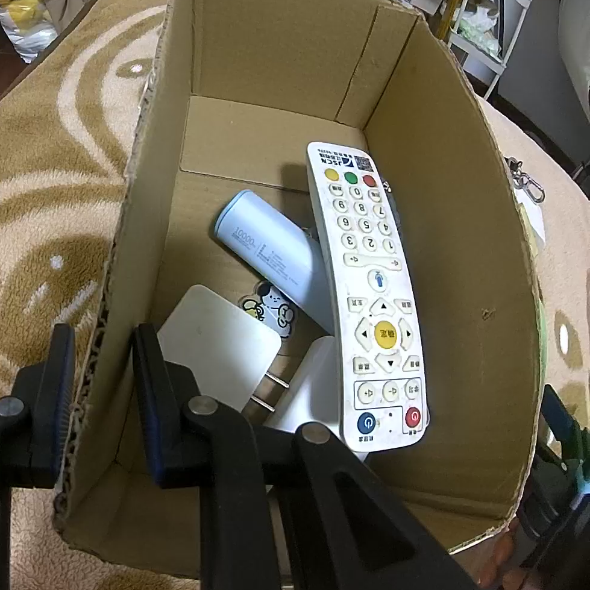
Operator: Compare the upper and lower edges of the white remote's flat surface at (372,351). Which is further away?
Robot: The upper edge.
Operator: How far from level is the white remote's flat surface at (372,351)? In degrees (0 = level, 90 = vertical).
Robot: 2°.
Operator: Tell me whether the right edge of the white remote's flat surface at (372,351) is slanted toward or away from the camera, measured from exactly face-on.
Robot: Away from the camera.
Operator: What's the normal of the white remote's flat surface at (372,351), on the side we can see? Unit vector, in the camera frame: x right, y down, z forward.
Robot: [0.33, -0.36, -0.87]
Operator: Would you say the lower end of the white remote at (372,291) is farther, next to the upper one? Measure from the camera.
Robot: No.
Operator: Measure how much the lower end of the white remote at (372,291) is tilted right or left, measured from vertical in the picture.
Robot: Right by 8°.
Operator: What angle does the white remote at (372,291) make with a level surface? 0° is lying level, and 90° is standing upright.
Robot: 2°.
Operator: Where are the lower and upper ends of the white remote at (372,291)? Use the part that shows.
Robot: (379,450) and (333,135)
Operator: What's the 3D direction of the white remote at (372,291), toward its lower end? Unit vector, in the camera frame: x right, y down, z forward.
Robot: [0.08, 0.92, -0.39]
